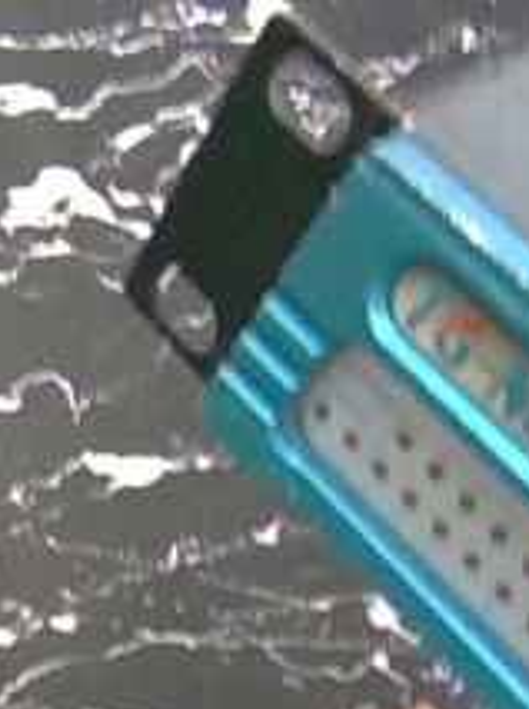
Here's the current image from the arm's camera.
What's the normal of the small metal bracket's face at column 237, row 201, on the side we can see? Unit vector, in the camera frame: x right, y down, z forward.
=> [-0.71, 0.19, -0.67]
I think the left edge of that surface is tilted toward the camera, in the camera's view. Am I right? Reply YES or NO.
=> NO
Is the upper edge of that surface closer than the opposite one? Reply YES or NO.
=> YES
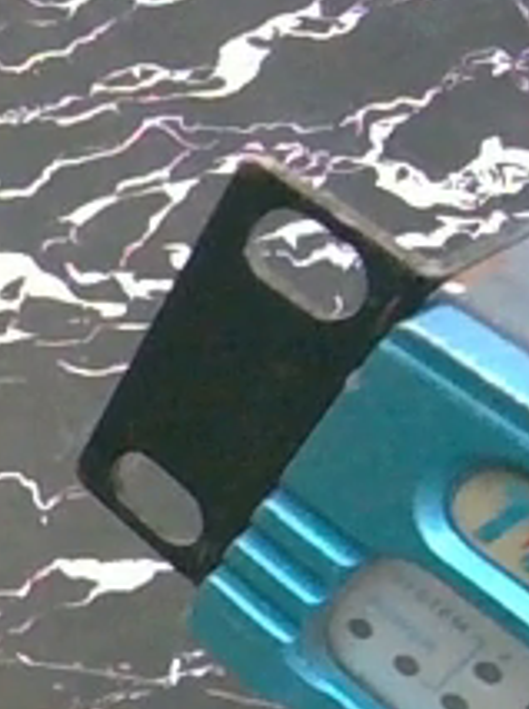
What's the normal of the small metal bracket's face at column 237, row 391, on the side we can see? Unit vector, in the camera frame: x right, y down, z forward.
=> [-0.65, 0.29, -0.70]
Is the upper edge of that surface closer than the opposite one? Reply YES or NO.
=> YES
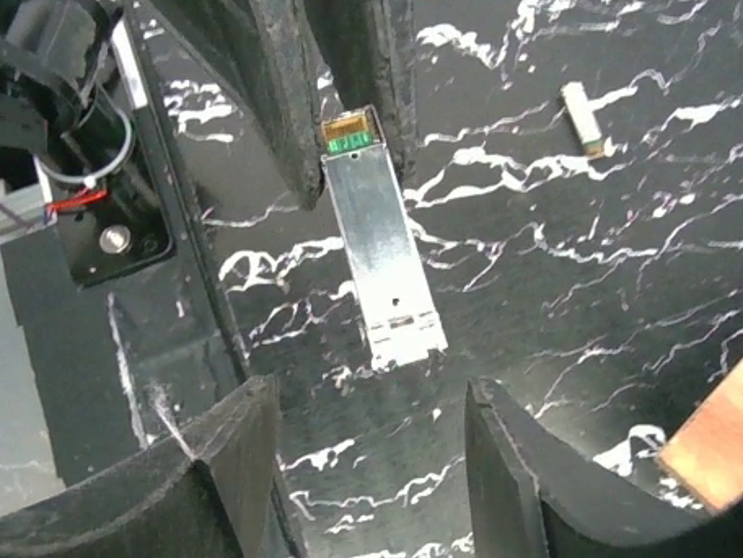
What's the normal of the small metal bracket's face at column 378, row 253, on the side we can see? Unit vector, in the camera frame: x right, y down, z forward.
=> [-0.11, -0.31, -0.94]
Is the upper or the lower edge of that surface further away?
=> Upper
